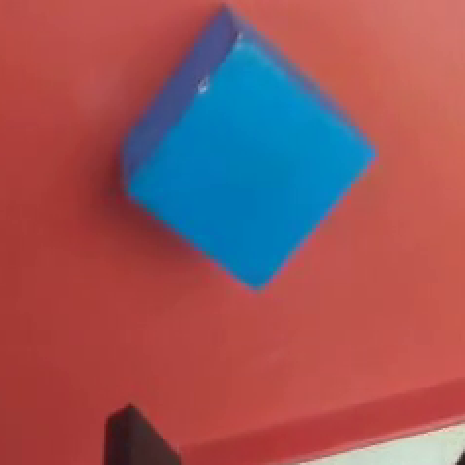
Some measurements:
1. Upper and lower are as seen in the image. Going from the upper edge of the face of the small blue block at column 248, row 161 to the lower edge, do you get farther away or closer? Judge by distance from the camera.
farther away
